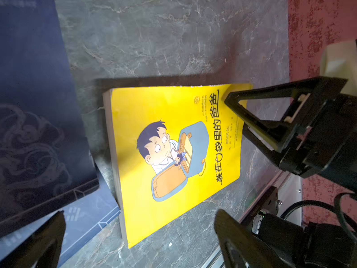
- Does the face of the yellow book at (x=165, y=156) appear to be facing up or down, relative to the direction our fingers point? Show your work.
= Normal (right, down, forward): x=0.70, y=0.14, z=-0.70
Fingers: x=-0.23, y=-0.46, z=0.86
Result: up
